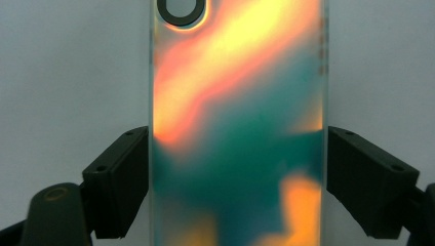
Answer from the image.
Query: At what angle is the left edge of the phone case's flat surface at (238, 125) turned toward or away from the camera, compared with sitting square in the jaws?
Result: toward the camera by 1 degree
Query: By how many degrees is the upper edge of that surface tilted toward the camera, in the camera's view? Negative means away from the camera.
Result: 1
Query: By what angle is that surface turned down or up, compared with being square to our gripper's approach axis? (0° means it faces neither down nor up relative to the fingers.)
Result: up by 17 degrees
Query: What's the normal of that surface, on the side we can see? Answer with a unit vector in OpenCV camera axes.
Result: (0.01, 0.00, -1.00)
